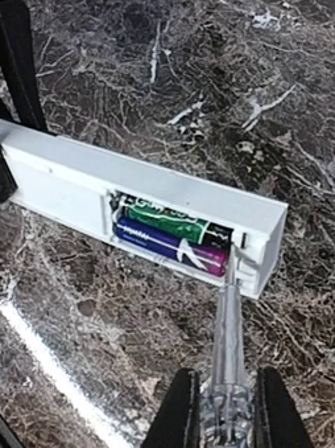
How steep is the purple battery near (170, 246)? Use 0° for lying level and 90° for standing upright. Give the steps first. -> Ends: right (226, 267); left (115, 224)
Axis, left to right (right, down, forward): x=0.87, y=0.32, z=-0.37
Up: x=-0.20, y=-0.32, z=-0.93
Result: 4 degrees
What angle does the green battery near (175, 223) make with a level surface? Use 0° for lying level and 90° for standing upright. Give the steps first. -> Ends: left (120, 203); right (231, 242)
Axis, right to left (right, down, forward): x=-0.88, y=-0.31, z=0.37
Up: x=-0.20, y=-0.32, z=-0.93
Result: 4 degrees
